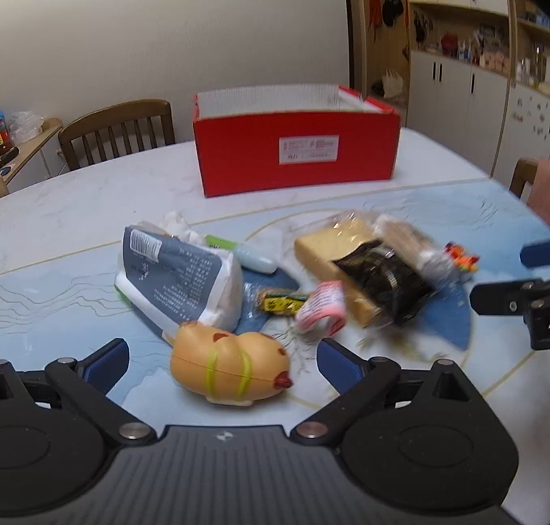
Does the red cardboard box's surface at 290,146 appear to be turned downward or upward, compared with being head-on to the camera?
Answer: Down.
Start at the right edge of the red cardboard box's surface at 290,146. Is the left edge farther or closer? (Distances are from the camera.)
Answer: Closer.
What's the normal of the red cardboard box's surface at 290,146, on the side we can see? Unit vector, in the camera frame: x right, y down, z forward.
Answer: (0.19, 0.69, -0.69)
